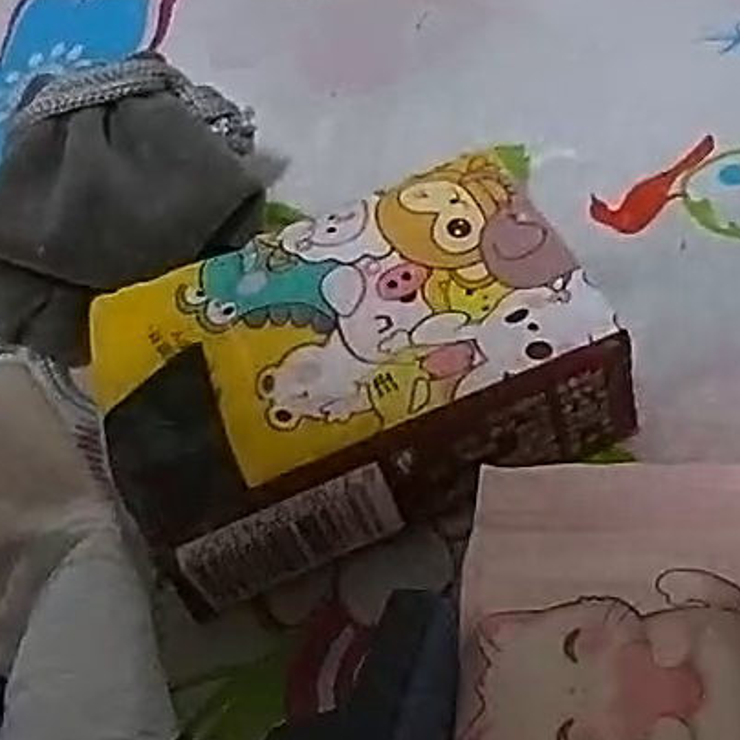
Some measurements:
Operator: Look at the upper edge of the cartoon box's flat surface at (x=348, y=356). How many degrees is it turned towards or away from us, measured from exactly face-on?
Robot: 39° away.
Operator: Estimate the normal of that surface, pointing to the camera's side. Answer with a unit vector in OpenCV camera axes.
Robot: [-0.21, -0.61, -0.76]
